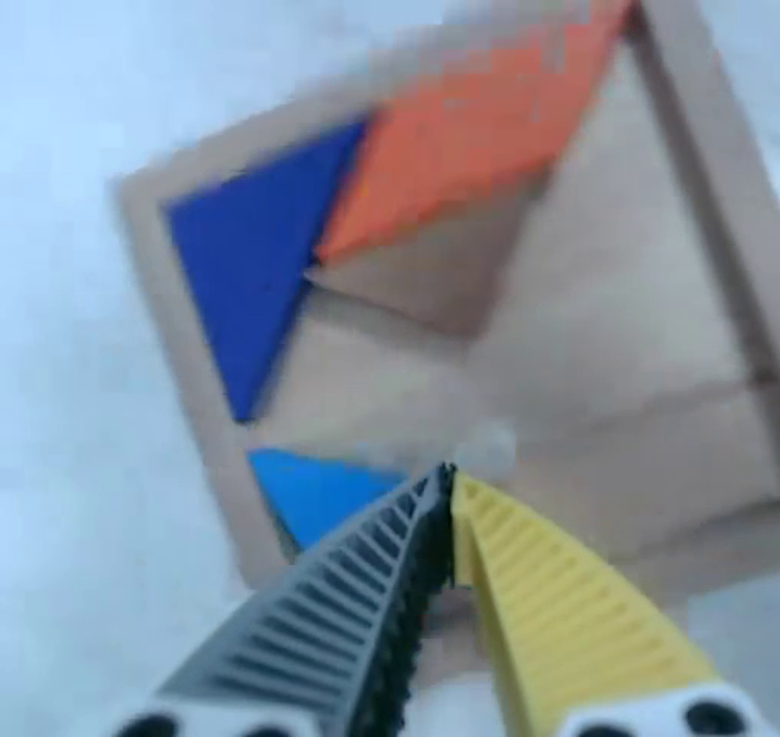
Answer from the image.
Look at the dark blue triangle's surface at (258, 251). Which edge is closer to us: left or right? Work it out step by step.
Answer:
Normal (right, down, forward): [-0.32, -0.02, -0.95]
Result: Right.
